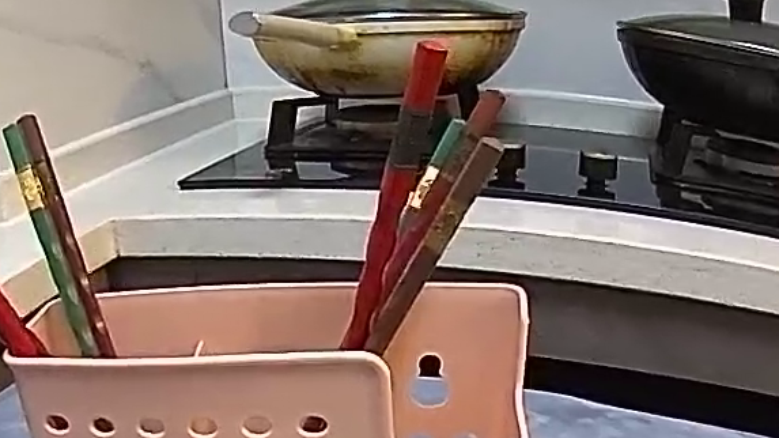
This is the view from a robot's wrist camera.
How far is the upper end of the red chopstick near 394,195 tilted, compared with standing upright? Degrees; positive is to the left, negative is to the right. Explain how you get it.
Ends: upper 436,41; lower 353,350
Axis, lower to upper (right, down, forward): (0.23, -0.88, -0.41)
Up: (-0.01, -0.96, -0.28)
Result: -14
